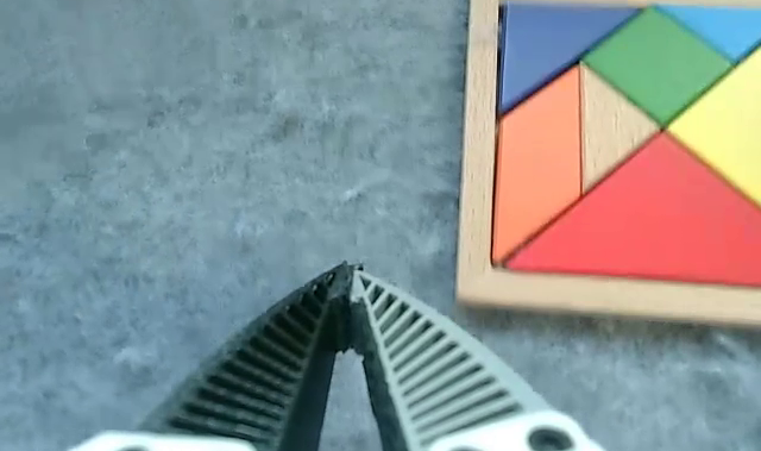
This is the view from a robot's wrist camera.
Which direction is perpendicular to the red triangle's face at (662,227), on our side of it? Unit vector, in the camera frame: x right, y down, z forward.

[-0.07, -0.34, -0.94]

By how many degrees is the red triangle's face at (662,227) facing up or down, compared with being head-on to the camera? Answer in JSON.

{"direction": "up", "degrees": 22}

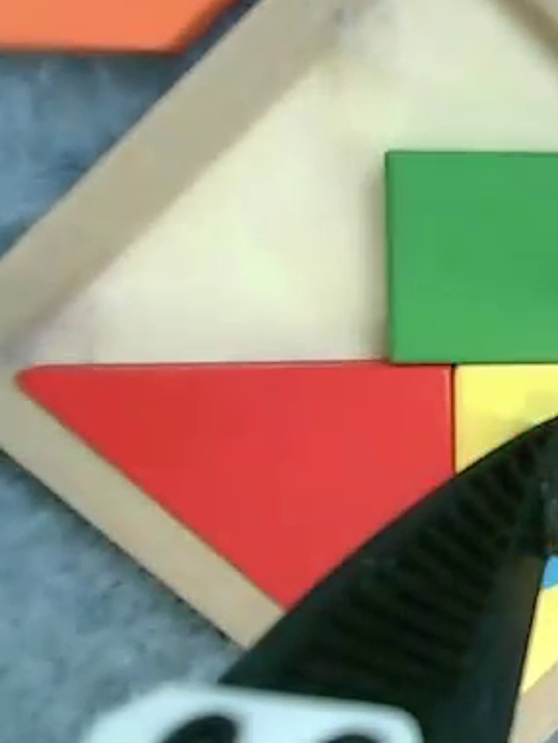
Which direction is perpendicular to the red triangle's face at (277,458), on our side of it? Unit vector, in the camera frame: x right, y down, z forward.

[-0.27, 0.18, -0.95]

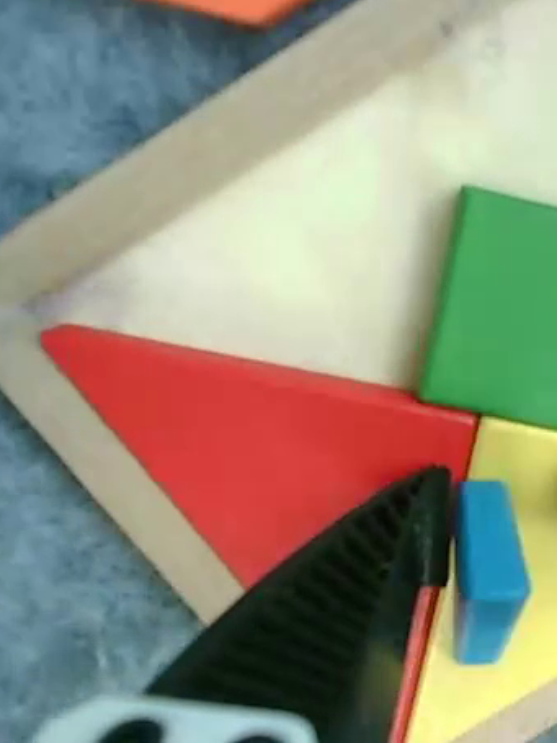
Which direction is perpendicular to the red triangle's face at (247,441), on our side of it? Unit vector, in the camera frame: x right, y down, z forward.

[-0.19, 0.23, -0.95]

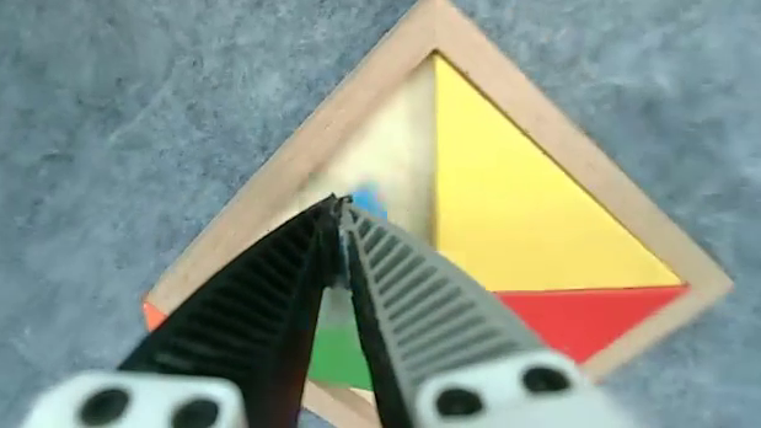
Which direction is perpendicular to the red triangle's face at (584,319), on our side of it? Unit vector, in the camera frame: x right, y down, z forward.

[0.00, 0.53, -0.85]

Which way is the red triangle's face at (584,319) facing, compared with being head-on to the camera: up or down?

Down.

